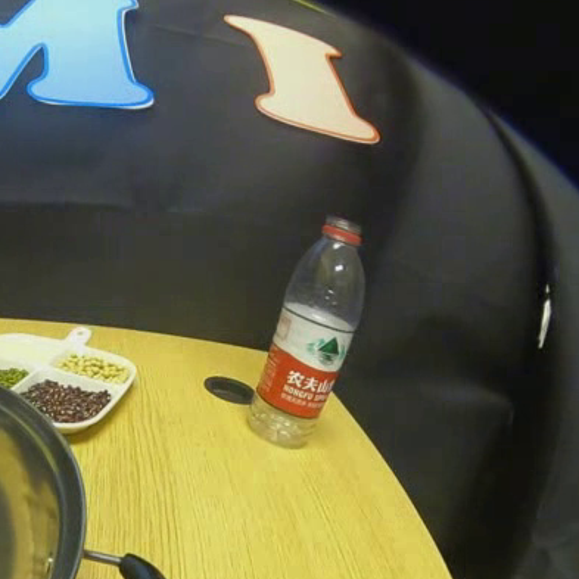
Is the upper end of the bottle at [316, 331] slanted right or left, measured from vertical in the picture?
right
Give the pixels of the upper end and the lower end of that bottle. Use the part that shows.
[345, 220] and [272, 441]
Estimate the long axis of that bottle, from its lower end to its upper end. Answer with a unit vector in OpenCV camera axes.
(0.30, -0.95, 0.02)
